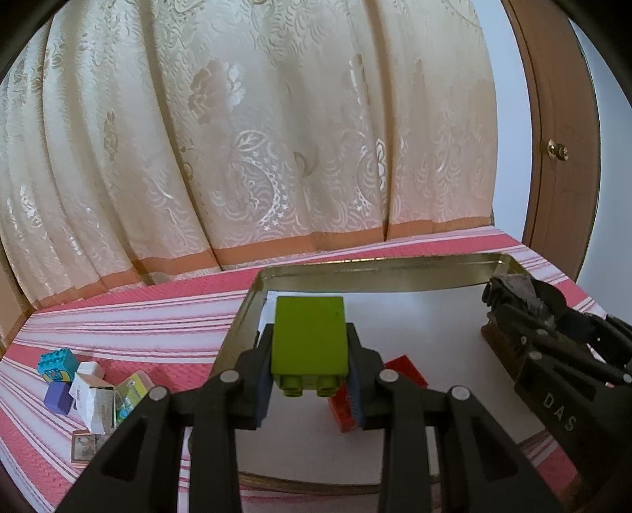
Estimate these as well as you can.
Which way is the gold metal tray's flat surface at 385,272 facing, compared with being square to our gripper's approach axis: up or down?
Down.
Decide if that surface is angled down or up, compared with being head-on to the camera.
Down.
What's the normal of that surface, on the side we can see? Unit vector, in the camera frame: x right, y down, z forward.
x=-0.07, y=0.35, z=-0.93
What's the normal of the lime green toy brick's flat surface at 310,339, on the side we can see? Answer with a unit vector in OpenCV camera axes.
x=-0.01, y=-0.68, z=-0.74
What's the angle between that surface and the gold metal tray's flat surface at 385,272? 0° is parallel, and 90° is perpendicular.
63°.
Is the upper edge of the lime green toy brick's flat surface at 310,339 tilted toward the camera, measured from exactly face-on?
No.
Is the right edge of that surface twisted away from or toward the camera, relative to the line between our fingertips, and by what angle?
3° toward the camera.
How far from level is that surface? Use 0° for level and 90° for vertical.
22°.
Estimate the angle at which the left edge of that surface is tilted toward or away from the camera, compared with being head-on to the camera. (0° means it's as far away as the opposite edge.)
2° away from the camera.
